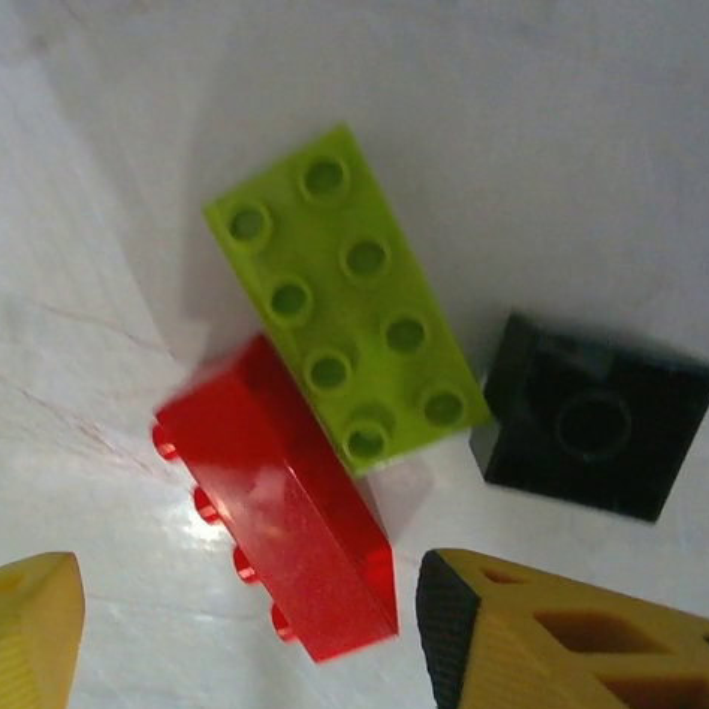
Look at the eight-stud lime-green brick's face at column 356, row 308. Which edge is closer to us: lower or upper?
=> the upper edge
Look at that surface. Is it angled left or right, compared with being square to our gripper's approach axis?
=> left
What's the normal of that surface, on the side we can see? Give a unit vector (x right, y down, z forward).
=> [0.03, 0.22, -0.97]
